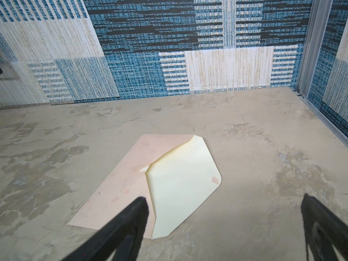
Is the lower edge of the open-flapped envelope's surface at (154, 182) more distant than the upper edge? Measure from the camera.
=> no
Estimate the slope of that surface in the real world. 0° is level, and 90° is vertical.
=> 1 deg
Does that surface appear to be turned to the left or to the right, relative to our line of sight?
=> left
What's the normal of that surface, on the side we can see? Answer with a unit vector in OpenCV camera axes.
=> (-0.21, -0.78, -0.59)
